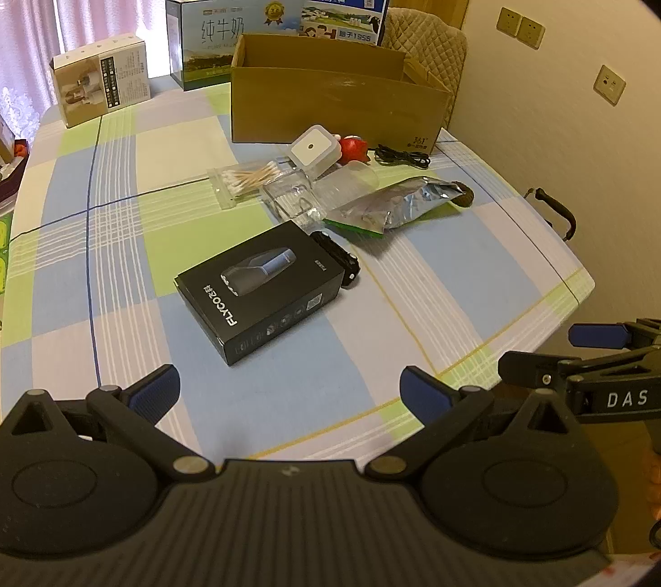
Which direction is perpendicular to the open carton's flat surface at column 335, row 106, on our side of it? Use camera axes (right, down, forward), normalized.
(0.14, 0.85, -0.51)

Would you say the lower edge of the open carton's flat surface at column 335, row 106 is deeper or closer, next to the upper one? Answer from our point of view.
Deeper

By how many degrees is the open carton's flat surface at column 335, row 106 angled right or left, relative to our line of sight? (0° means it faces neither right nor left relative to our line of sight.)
Right by 11 degrees

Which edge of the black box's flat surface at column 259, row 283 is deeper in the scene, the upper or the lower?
The upper edge

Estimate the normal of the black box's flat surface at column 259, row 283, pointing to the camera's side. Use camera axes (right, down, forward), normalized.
(0.19, -0.56, -0.81)

